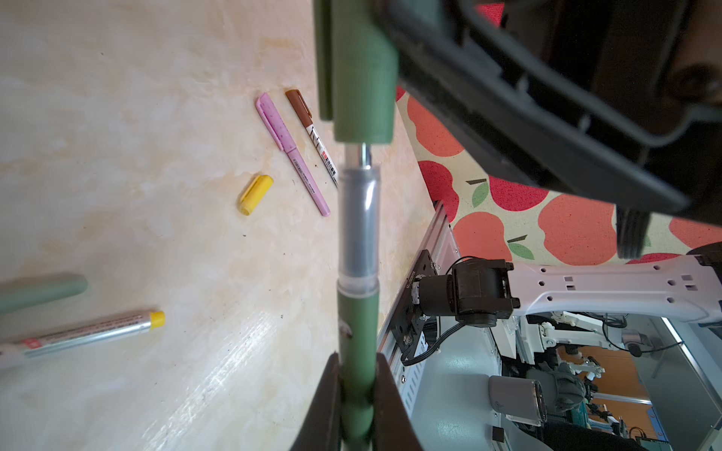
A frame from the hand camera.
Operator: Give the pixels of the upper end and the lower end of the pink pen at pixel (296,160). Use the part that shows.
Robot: (259,95) and (329,215)
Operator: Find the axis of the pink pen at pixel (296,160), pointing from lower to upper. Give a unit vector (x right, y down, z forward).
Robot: x=-0.45, y=-0.79, z=-0.43
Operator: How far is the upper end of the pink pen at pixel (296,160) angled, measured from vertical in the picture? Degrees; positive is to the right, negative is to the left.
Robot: -30
